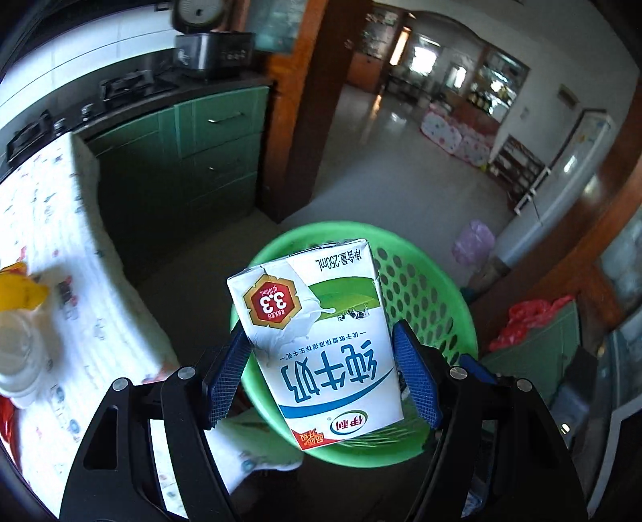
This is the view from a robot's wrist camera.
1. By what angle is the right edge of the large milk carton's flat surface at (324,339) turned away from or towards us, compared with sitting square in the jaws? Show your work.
Normal (right, down, forward): [0.12, 0.04, -0.99]
Line between the fingertips: [1.00, 0.01, 0.00]
Result: Away by 6 degrees.
